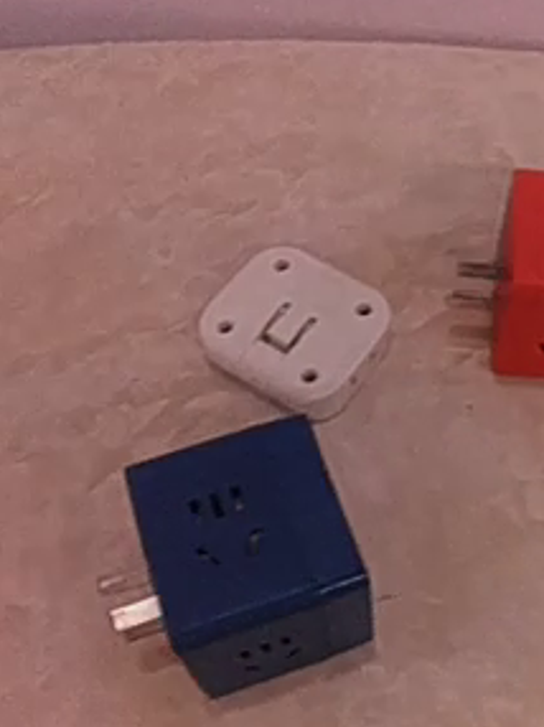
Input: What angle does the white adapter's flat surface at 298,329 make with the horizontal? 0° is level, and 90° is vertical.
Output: 1°
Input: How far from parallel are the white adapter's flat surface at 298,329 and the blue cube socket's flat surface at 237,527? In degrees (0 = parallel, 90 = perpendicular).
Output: 1°
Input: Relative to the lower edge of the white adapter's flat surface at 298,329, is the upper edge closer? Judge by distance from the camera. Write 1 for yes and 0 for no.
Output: 0
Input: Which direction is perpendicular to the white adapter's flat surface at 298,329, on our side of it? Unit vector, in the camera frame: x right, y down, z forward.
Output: [-0.09, -0.55, -0.83]
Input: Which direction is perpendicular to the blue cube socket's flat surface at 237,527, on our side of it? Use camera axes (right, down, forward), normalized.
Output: [-0.08, -0.55, -0.83]
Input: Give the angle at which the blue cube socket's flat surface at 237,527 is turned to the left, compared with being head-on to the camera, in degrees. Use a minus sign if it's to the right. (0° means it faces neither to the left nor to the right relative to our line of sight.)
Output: 8
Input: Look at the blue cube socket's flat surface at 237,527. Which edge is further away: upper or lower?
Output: upper
